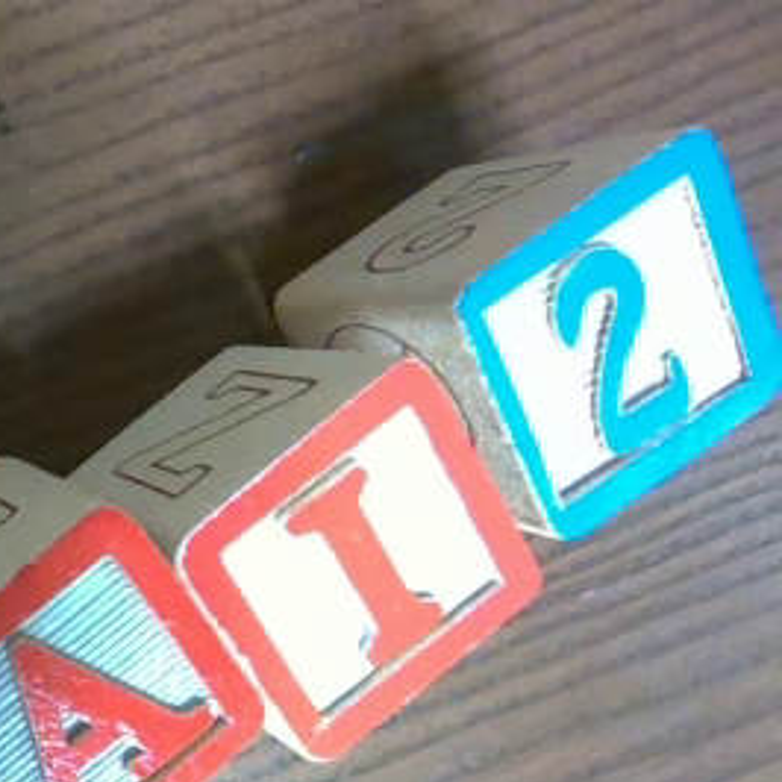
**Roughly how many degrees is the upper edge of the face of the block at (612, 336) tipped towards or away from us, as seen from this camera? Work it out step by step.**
Normal (right, down, forward): (0.62, 0.08, -0.78)
Result: 4 deg towards.

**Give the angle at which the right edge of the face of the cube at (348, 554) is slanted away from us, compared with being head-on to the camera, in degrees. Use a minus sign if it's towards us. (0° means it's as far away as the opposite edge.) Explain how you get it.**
Normal (right, down, forward): (0.61, 0.09, -0.79)
Result: 36

